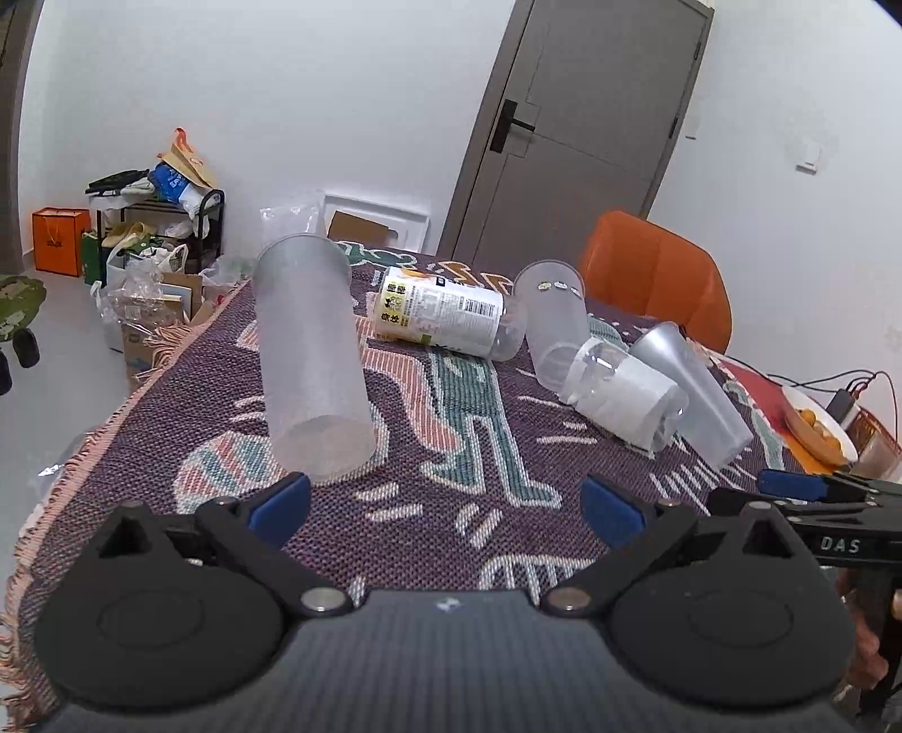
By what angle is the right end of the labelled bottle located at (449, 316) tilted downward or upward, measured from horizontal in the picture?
14 degrees down.

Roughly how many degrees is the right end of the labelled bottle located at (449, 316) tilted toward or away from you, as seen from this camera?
7 degrees away.

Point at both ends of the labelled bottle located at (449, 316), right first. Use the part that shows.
(524, 335) and (374, 298)

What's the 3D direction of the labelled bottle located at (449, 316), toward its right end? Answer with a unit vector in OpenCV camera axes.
(0.96, 0.22, 0.16)

